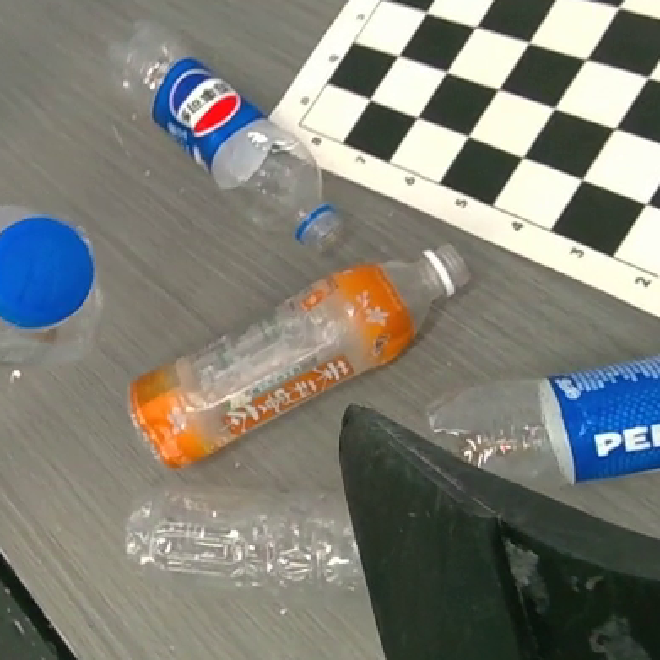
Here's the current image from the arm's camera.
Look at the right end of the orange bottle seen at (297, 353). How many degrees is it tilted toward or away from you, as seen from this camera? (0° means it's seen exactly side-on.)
3 degrees toward
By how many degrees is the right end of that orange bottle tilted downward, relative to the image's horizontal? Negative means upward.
-31
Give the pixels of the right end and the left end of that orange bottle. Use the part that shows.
(460, 256) and (145, 443)
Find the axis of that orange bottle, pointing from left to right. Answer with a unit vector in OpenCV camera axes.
x=0.85, y=-0.52, z=0.00
